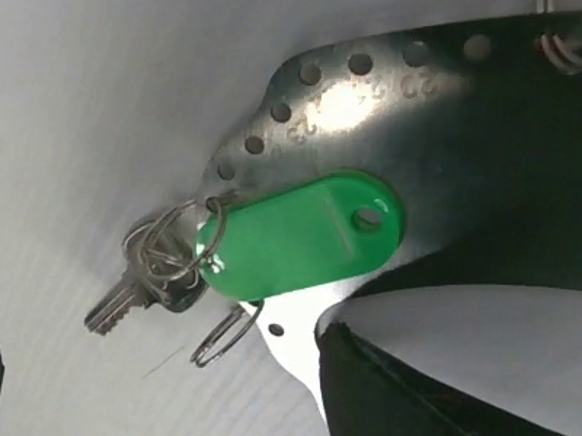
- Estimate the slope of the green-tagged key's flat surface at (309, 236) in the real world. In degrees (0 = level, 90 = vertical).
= 1°
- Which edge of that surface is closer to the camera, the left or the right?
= The right edge
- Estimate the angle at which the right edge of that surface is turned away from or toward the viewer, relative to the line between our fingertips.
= 29° toward the viewer
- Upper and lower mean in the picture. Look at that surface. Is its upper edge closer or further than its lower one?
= Closer
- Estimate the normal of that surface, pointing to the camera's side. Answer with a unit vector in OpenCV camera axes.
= x=-0.33, y=0.43, z=-0.84
